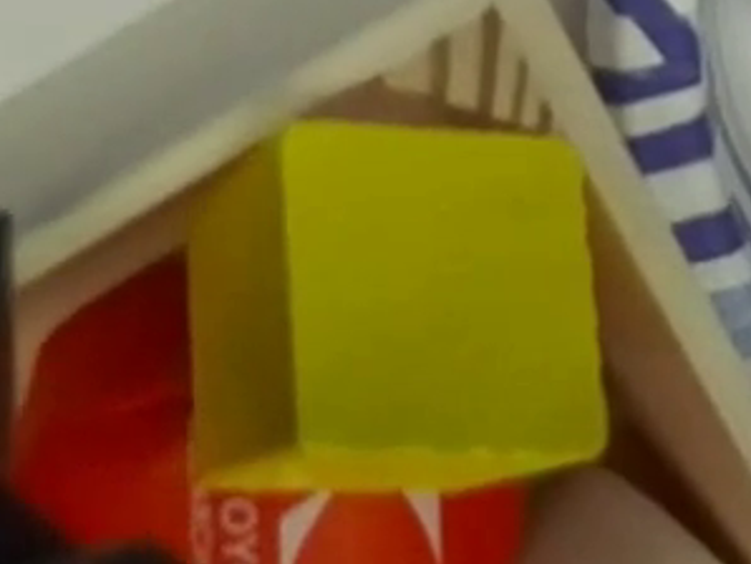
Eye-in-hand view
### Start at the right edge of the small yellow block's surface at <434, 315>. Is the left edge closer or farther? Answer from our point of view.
closer

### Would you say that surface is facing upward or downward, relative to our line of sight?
up

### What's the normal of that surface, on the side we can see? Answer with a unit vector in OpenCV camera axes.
x=0.29, y=-0.23, z=-0.93

